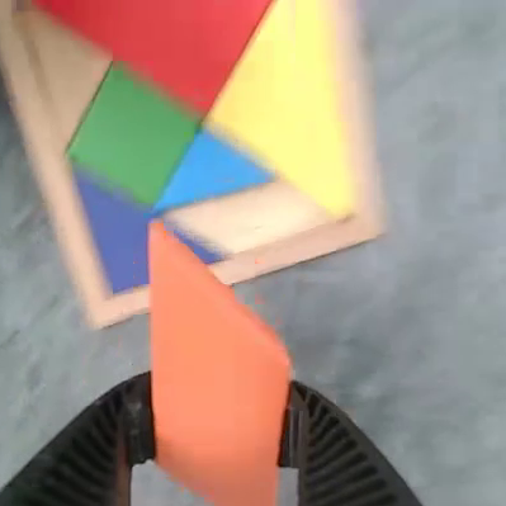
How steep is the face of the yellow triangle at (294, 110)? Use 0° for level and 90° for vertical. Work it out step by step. Normal (right, down, forward): [0.22, 0.18, -0.96]
Up: [0.26, 0.16, -0.95]
Result: 2 degrees.
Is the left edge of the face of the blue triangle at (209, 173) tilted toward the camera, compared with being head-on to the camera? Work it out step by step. Normal (right, down, forward): [0.26, 0.18, -0.95]
Result: Yes.
